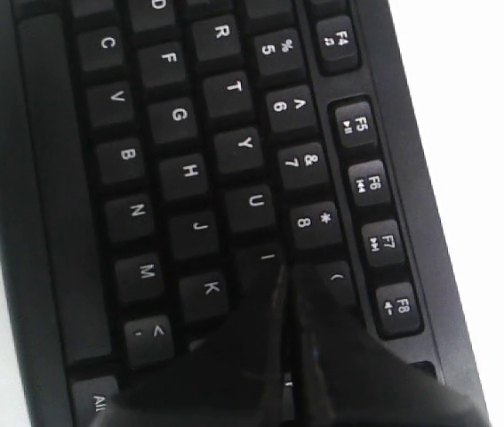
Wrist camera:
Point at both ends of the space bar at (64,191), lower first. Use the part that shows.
(88,360) and (38,14)
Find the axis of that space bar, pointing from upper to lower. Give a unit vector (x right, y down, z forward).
[0.18, 0.98, -0.06]
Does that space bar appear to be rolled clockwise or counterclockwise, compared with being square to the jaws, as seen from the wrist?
Counterclockwise
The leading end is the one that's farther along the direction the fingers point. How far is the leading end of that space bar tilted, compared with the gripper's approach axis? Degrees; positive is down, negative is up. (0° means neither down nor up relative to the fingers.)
-64
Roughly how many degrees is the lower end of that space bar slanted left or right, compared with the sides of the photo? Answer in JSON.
{"direction": "right", "degrees": 8}
